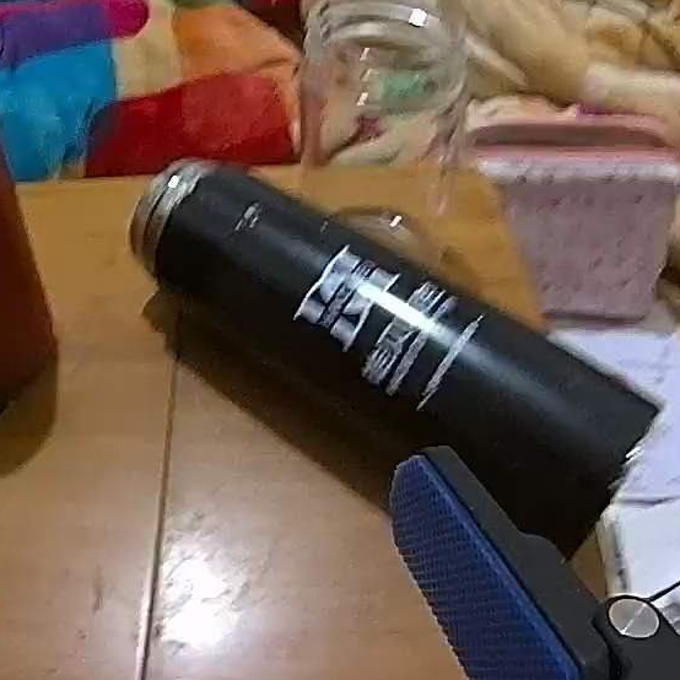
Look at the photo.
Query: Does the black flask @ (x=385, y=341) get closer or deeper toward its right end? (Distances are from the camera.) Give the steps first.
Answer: Ends: right (x=619, y=486); left (x=141, y=199)
Axis, left to right (right, down, forward): (0.79, 0.48, -0.37)
Result: closer
